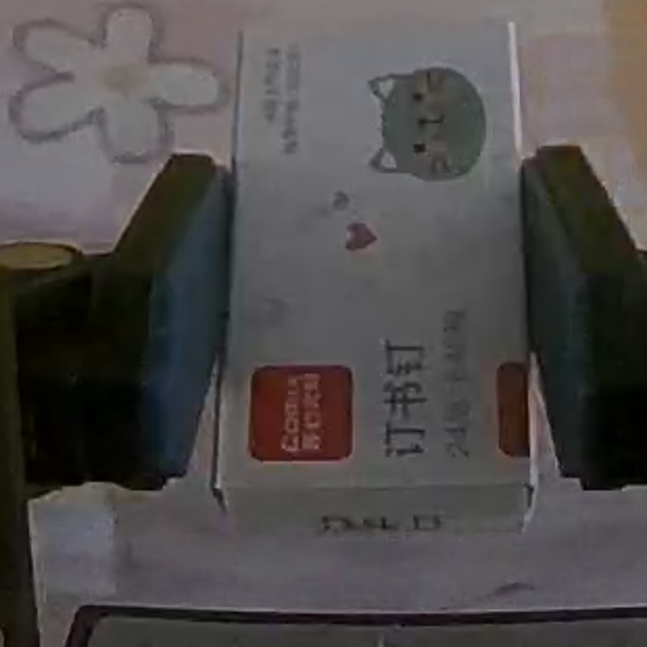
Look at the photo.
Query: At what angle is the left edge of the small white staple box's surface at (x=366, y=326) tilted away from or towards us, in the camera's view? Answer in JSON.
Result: {"direction": "away", "degrees": 1}
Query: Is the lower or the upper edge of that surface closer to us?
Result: lower
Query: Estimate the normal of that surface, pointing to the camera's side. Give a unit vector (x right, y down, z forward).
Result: [-0.05, -0.39, -0.92]
